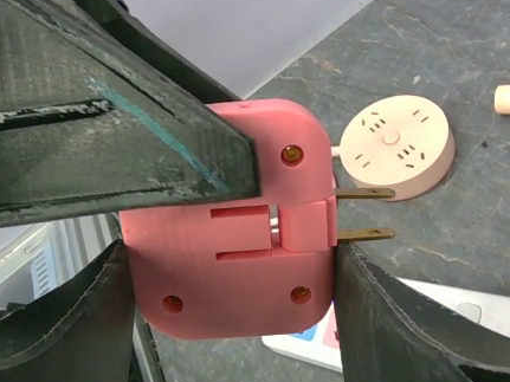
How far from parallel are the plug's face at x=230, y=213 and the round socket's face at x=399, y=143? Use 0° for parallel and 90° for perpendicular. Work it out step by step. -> Normal (right, down, forward): x=0.01, y=0.28, z=-0.96
Other normal: x=-0.47, y=-0.50, z=-0.73
Result: 56°.
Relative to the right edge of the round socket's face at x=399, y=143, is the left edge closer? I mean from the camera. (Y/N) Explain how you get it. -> Normal (right, down, forward): x=-0.47, y=-0.50, z=-0.73
Result: N
